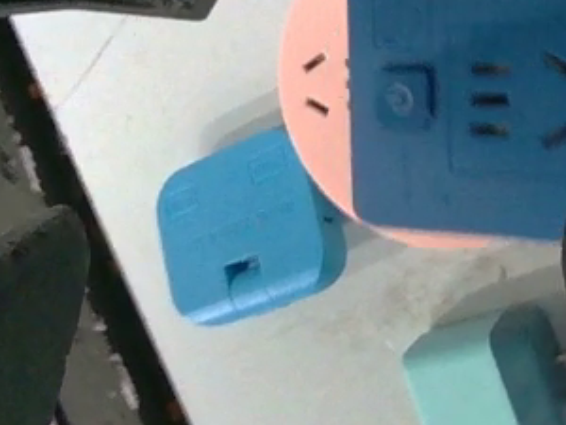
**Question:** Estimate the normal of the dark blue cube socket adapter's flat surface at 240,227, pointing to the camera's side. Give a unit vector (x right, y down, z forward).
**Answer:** x=-0.53, y=-0.06, z=-0.85

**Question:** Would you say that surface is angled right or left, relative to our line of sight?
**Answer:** Left.

